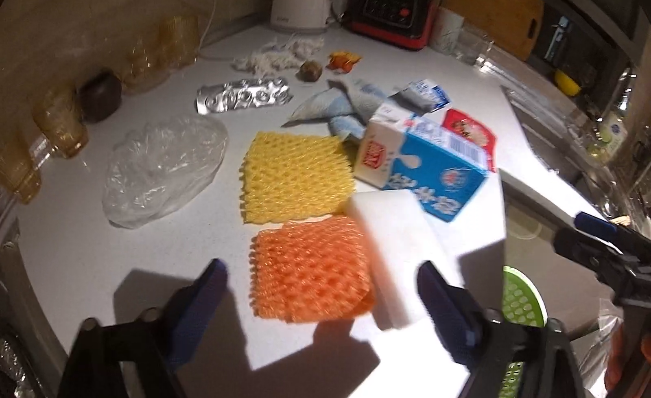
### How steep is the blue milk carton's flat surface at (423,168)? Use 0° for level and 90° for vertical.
85°.

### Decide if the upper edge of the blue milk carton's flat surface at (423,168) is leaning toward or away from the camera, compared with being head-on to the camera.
Toward the camera.

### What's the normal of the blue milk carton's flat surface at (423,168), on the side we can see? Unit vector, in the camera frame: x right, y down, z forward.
x=-0.43, y=0.63, z=-0.65

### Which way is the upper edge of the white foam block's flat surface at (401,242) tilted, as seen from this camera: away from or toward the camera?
Away from the camera.

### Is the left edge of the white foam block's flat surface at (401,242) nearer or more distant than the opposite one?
Nearer.

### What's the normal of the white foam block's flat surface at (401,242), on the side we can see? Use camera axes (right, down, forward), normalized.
x=0.29, y=-0.62, z=-0.73

